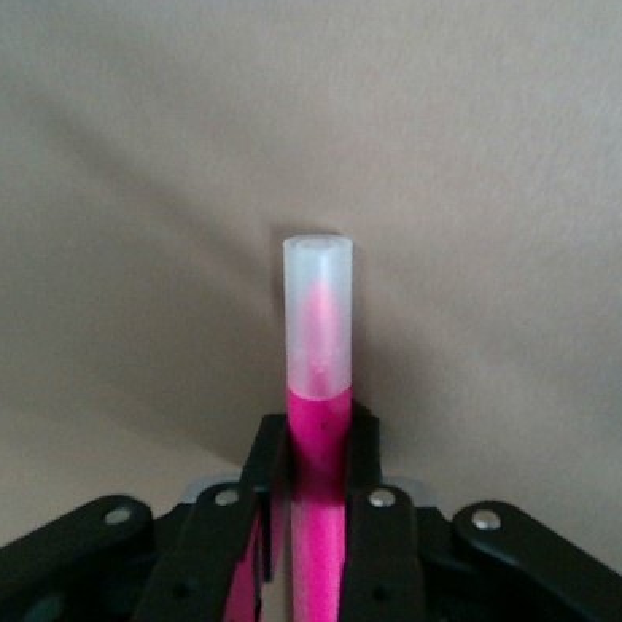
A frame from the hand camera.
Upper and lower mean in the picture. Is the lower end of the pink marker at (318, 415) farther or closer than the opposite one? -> farther
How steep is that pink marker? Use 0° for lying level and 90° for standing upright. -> 3 degrees
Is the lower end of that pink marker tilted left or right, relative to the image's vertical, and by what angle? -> 1 degree right
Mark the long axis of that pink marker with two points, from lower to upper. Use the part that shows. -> (321, 621) and (316, 236)
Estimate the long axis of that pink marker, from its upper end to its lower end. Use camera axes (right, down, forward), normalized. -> (0.02, 0.95, 0.30)
